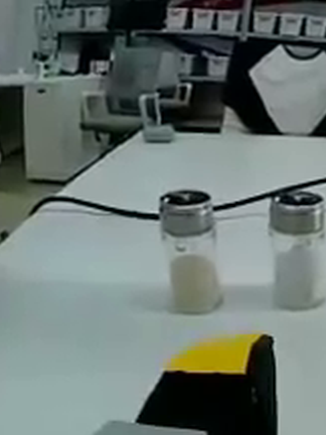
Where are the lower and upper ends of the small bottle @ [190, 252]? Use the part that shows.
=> [199, 313] and [185, 190]
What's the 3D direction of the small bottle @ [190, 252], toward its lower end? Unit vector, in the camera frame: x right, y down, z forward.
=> x=0.07, y=0.94, z=0.32
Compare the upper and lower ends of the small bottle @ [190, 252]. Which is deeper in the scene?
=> the lower end
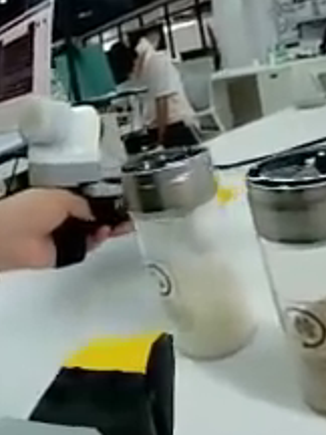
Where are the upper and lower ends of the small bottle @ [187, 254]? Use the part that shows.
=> [158, 149] and [224, 356]
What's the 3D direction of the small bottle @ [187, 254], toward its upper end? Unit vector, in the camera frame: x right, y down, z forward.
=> x=-0.27, y=-0.92, z=-0.29
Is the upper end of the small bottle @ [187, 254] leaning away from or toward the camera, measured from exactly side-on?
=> toward the camera
